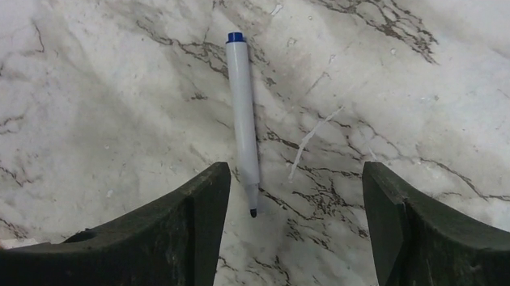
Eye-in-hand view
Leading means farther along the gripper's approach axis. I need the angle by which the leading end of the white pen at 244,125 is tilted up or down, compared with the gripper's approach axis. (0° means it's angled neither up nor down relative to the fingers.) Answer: 44 degrees up
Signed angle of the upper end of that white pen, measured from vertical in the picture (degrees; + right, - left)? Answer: -6
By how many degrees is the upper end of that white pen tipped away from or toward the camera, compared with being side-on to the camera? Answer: 3 degrees toward the camera
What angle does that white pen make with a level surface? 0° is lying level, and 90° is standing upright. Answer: 3 degrees
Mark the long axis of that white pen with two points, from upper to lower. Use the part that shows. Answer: 234,32 and 255,216
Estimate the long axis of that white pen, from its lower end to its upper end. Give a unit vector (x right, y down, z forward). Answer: [-0.11, -0.99, -0.11]
